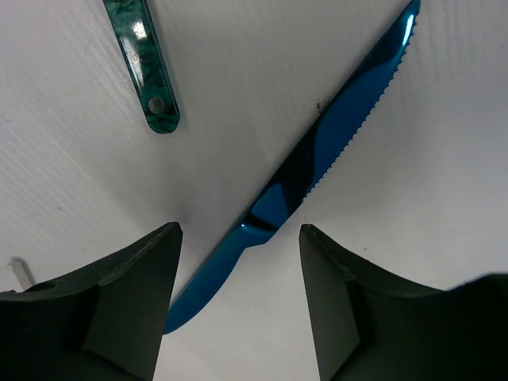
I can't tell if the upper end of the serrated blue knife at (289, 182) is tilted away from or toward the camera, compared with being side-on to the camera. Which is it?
Toward
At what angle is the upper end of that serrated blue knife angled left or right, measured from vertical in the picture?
Right by 39°
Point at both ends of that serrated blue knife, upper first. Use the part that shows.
(432, 9) and (165, 333)
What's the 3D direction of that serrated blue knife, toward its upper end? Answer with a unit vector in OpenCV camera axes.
[0.54, -0.71, -0.44]
